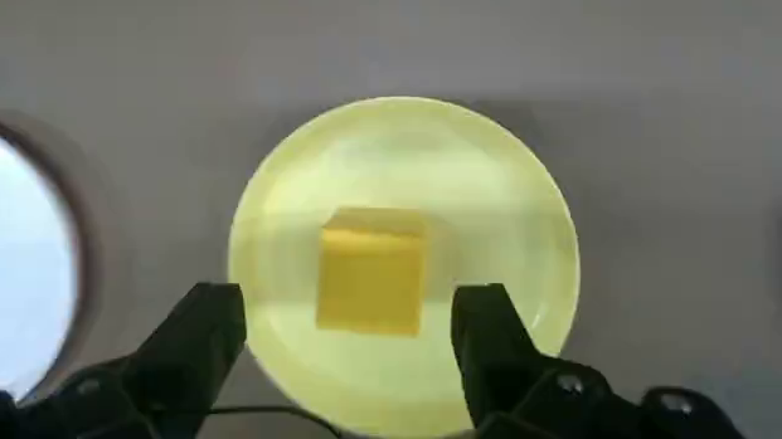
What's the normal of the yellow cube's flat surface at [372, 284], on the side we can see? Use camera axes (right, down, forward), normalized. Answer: x=-0.05, y=0.16, z=-0.99
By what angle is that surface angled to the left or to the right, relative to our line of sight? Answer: Left by 5 degrees.
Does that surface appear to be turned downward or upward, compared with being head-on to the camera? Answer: Down.
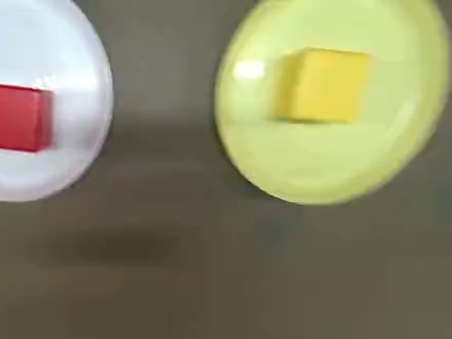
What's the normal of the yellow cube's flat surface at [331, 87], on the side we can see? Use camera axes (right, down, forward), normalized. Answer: x=0.19, y=0.16, z=-0.97
